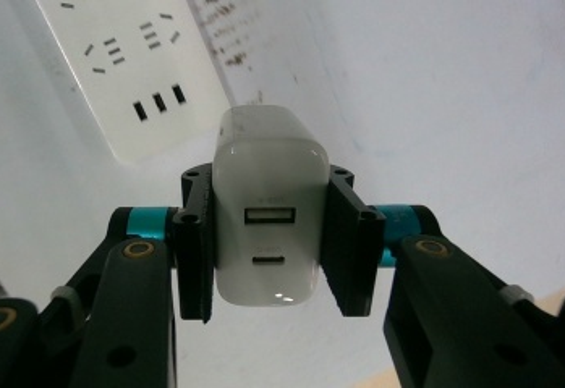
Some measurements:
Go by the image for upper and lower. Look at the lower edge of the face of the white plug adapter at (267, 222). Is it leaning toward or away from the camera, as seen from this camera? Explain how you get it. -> Normal (right, down, forward): [0.13, 0.34, -0.93]
Result: Away.
